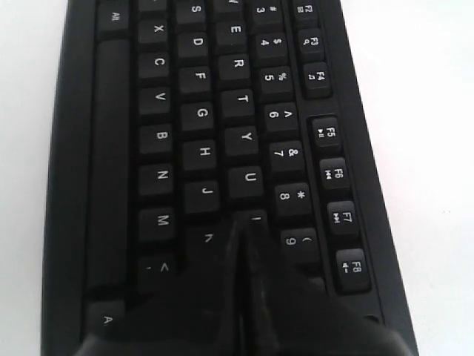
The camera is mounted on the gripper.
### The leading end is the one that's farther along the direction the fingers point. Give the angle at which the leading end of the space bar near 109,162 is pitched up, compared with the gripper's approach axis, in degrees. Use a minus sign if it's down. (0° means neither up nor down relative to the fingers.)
50

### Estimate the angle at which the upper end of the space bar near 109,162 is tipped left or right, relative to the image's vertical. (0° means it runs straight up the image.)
1° right

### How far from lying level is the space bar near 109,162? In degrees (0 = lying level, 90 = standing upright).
0°

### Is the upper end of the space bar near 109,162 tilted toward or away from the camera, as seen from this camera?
Away

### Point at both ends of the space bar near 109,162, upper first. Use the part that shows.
112,38 and 106,287

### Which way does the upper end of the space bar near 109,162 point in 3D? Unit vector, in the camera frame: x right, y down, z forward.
x=-0.09, y=-0.95, z=0.29

